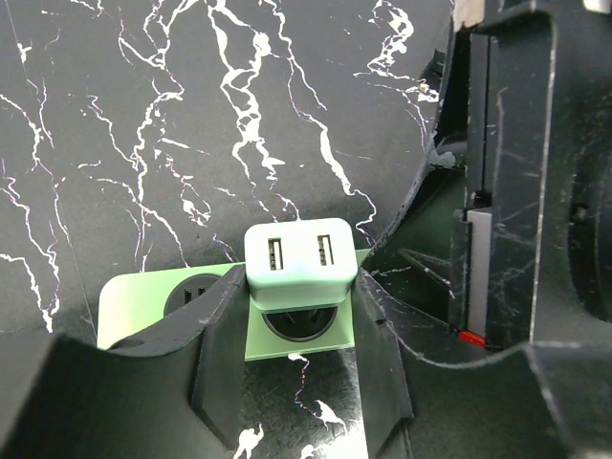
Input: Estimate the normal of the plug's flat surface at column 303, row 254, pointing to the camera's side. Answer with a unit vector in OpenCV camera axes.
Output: (0.05, -0.40, -0.92)
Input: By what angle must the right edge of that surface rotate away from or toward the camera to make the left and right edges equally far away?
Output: turn it toward the camera by 3°
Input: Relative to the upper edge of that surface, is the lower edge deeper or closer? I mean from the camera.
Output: closer
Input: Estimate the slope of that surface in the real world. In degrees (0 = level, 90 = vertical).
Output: 4°
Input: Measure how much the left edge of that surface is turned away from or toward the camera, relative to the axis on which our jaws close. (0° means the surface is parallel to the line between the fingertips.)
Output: toward by 3°
